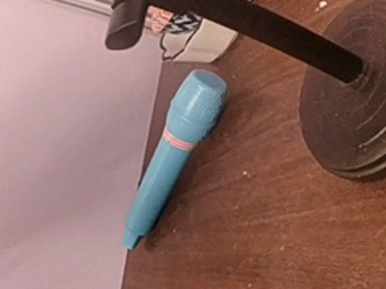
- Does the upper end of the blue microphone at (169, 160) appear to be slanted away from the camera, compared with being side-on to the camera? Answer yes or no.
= no
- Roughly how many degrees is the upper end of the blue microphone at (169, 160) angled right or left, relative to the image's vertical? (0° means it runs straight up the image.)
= right by 27 degrees
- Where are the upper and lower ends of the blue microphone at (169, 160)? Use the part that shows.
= (213, 73) and (125, 247)
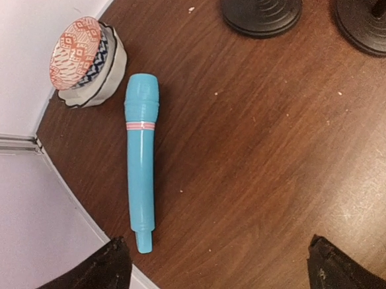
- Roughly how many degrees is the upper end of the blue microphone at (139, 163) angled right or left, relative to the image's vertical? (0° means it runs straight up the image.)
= 0 degrees
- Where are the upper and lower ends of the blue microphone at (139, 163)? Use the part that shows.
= (143, 73) and (144, 253)
